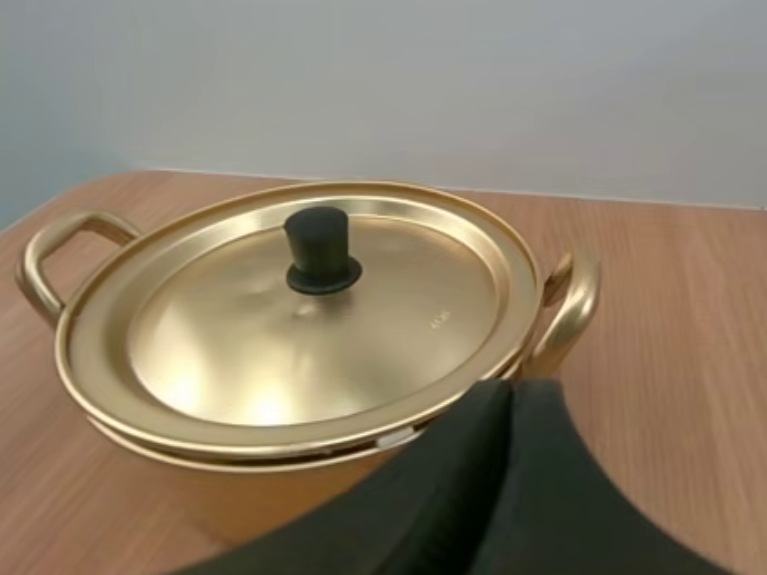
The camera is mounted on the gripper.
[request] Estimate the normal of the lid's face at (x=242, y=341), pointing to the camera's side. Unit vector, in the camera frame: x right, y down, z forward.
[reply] [-0.26, -0.79, -0.56]
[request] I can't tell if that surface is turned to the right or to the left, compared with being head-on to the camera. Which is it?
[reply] To the left.
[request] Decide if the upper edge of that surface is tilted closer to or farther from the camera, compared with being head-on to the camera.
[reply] Farther from the camera.
